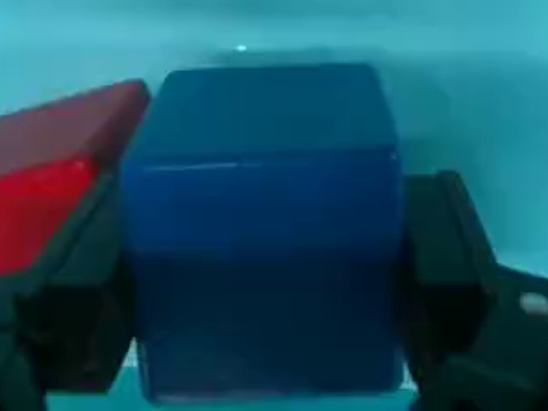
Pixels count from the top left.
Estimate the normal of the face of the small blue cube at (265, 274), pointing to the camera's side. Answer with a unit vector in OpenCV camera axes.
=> x=-0.02, y=0.52, z=-0.85
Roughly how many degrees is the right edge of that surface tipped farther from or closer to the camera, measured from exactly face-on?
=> Closer by 2 degrees.
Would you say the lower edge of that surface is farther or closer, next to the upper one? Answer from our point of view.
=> Farther.
